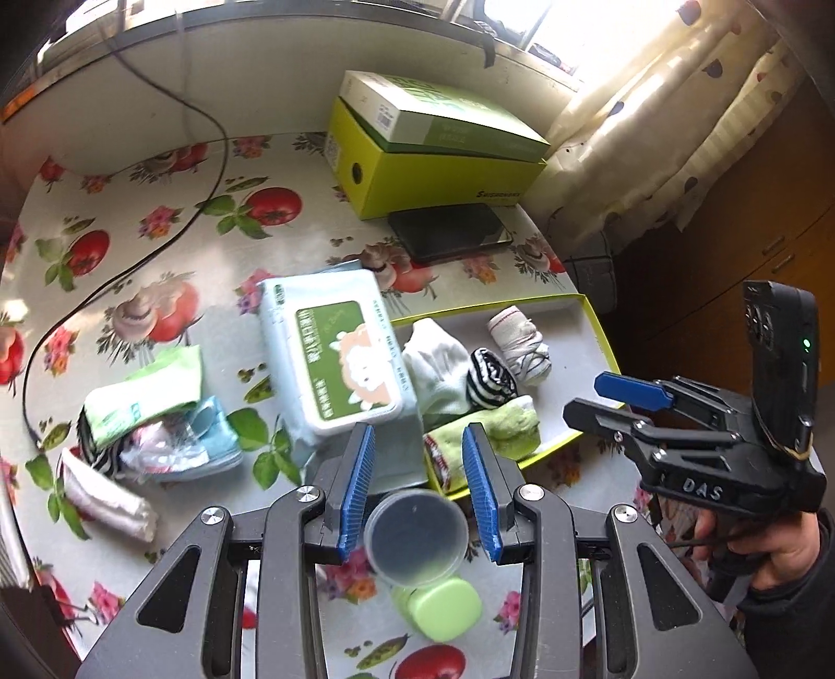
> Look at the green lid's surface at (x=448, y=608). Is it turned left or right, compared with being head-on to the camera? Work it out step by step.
Normal (right, down, forward): x=0.34, y=-0.43, z=-0.84
Result: Right.
